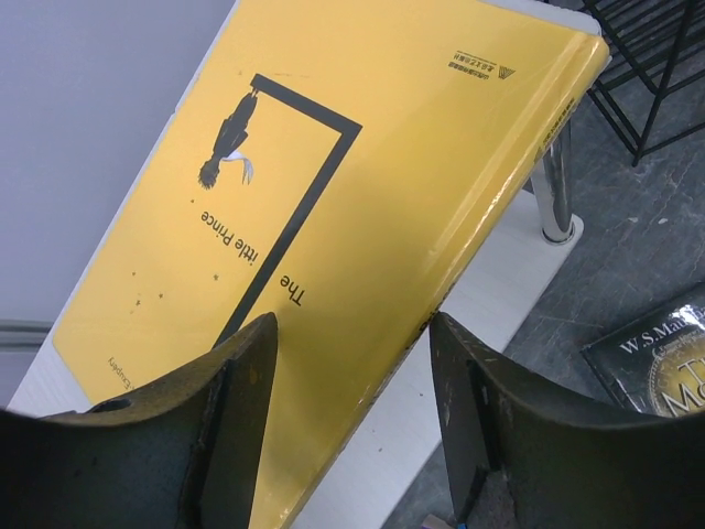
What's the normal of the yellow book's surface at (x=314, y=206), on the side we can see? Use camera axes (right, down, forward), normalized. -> x=-0.45, y=-0.15, z=-0.88
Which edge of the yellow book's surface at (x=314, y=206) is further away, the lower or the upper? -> the upper edge
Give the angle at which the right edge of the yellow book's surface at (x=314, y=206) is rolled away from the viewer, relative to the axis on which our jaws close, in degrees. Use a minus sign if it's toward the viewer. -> -25
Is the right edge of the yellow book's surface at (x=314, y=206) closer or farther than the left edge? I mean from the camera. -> closer
